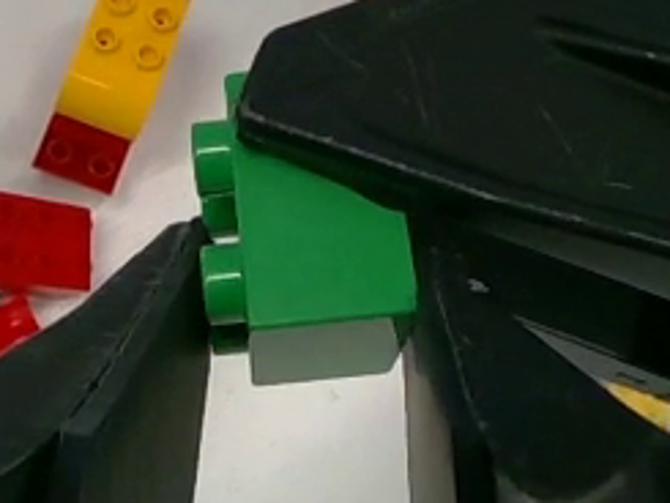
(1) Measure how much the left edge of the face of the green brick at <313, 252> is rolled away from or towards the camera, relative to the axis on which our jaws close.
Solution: away by 6 degrees
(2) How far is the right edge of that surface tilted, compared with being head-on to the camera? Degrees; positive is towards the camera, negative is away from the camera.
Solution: 8
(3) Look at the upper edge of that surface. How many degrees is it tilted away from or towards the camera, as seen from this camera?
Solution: away by 5 degrees
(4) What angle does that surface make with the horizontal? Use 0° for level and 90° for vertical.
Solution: 28 degrees
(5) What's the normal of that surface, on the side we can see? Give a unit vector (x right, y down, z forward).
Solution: [-0.11, -0.09, -0.99]
